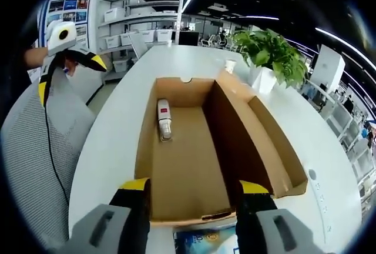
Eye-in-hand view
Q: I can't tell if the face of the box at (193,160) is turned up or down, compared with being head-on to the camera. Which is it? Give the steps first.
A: Normal (right, down, forward): x=0.05, y=-0.70, z=-0.71
Result: up
